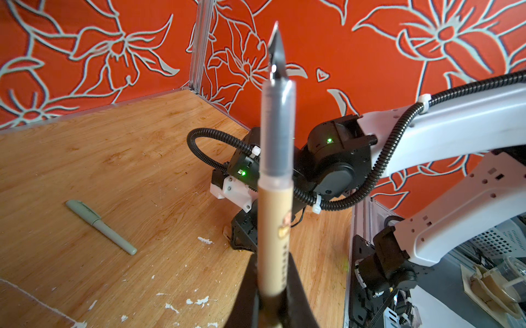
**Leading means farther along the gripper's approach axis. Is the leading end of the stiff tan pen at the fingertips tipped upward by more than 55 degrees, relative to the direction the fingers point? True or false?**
True.

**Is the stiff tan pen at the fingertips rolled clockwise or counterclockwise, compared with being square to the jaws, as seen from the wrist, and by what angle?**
CW by 2 degrees.

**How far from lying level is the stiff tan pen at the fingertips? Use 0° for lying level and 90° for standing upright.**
56 degrees.

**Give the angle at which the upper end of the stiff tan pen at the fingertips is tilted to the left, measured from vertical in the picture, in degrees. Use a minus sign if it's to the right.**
-2

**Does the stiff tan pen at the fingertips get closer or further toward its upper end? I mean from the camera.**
Closer.

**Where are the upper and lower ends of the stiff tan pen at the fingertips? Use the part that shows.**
(x=281, y=22) and (x=270, y=327)

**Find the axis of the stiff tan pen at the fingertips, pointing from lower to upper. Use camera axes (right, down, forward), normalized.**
[0.02, -0.97, -0.23]

